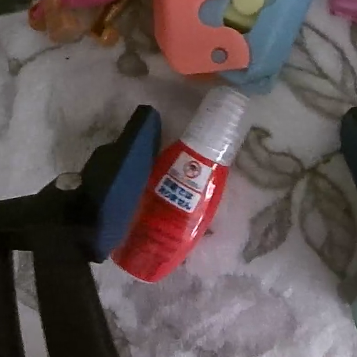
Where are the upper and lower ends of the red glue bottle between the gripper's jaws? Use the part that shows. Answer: (235, 90) and (138, 278)
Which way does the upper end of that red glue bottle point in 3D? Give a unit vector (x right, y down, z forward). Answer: [0.46, -0.89, -0.08]
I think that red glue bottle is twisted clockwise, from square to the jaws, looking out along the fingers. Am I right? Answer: Yes
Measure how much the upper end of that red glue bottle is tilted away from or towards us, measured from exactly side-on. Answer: 5 degrees towards us
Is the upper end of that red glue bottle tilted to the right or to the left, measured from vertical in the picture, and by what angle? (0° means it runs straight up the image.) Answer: 27 degrees to the right
